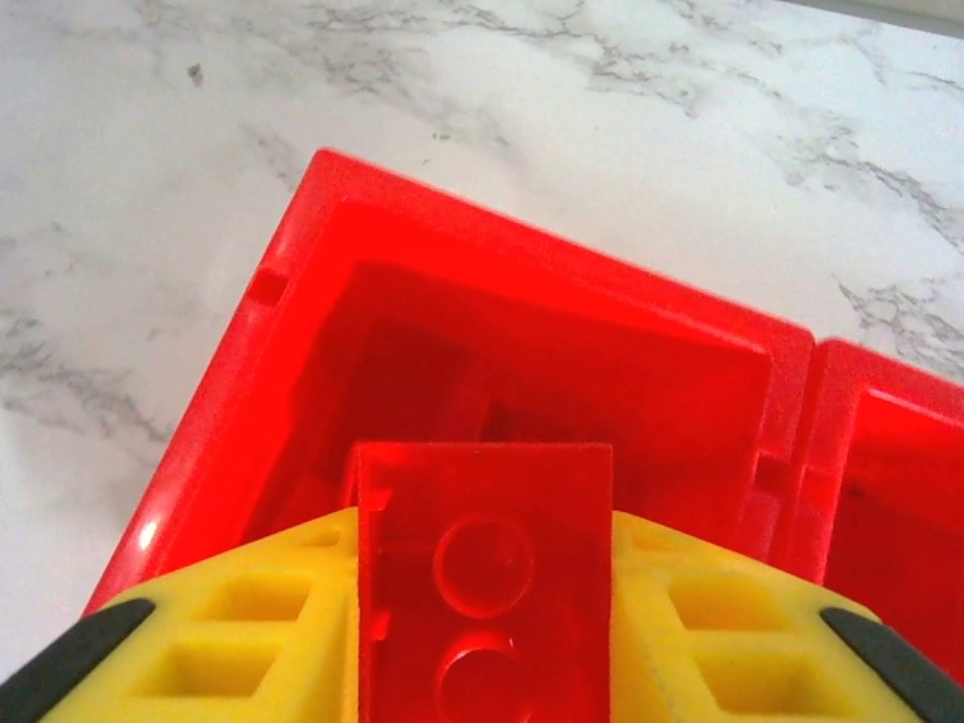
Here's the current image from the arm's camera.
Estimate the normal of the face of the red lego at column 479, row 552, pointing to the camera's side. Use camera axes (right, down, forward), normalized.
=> x=-0.01, y=0.00, z=-1.00
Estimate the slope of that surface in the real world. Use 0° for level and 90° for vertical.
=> 14 deg
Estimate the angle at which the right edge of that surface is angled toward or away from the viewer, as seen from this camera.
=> Toward by 1 deg
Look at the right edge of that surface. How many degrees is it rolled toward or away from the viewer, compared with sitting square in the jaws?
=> 0 deg
